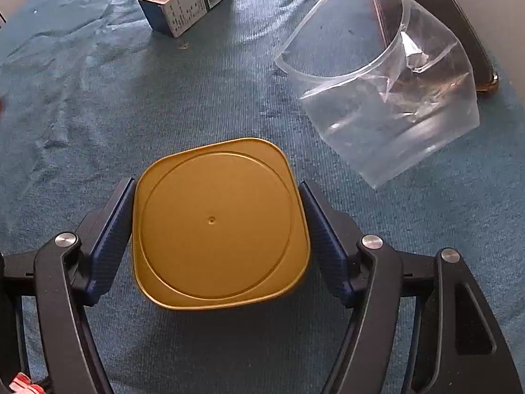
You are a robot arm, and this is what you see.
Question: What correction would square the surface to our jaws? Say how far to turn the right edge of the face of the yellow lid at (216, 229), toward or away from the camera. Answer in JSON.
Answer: {"turn": "away", "degrees": 13}

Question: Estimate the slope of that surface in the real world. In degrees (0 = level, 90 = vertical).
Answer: 3 degrees.

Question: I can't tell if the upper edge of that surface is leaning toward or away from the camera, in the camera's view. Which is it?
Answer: Away.

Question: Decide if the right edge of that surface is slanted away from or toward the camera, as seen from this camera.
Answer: Toward.

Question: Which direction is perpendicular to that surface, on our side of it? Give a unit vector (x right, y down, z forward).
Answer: [-0.08, -0.36, -0.93]

